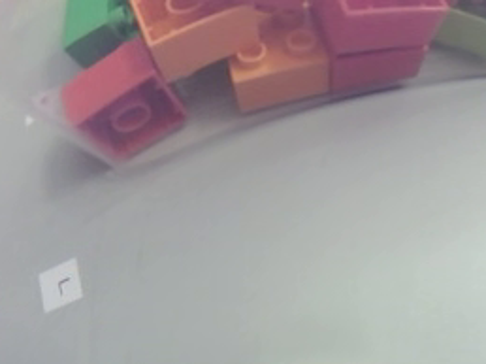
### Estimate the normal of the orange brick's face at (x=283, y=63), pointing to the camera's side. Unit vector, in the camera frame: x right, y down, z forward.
(0.27, 0.90, -0.34)

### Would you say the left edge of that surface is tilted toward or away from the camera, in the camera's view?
toward

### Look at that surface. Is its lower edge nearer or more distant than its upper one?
more distant

